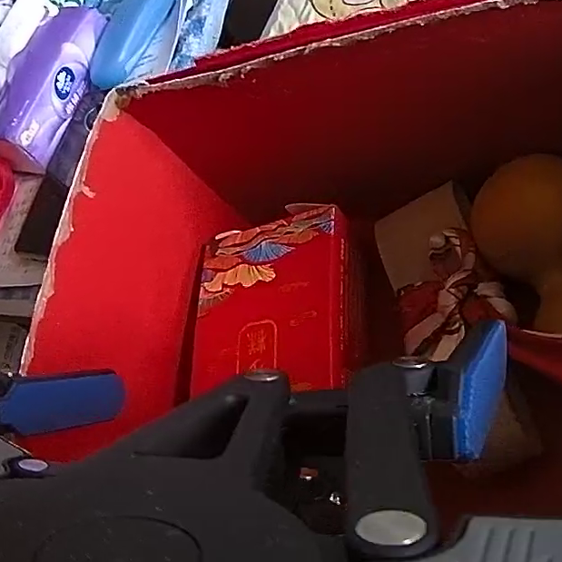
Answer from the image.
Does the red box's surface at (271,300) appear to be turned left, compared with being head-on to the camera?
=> yes
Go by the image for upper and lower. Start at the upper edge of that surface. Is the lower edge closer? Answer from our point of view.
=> yes
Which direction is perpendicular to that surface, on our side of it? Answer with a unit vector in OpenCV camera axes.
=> (-0.57, -0.39, -0.72)
